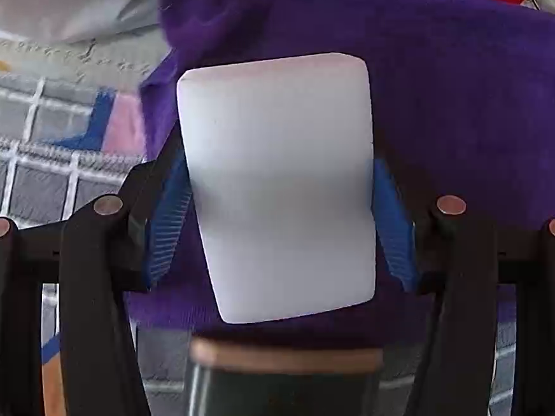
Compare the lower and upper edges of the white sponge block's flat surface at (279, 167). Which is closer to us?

The upper edge

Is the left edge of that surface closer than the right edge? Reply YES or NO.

YES

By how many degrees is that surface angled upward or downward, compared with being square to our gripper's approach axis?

Upward by 24°

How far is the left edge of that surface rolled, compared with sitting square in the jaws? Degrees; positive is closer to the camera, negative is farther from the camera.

7

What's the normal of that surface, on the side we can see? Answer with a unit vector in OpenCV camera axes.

x=0.14, y=0.29, z=-0.95

